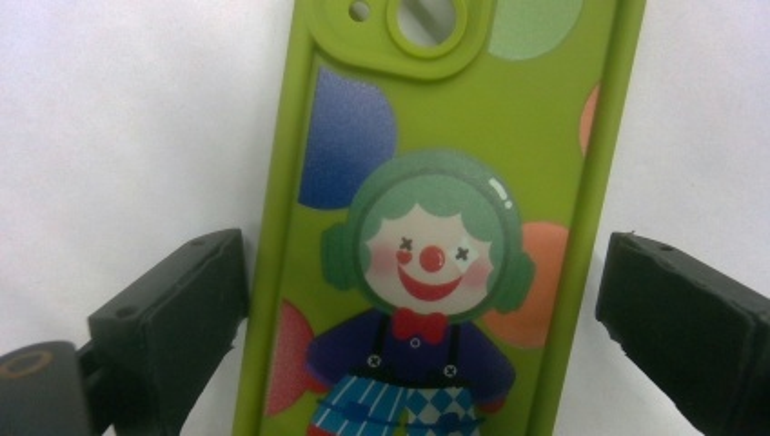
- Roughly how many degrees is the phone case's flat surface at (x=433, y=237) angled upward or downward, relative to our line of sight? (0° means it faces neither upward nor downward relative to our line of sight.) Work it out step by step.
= Normal (right, down, forward): (0.08, 0.10, -0.99)
Result: 8° down
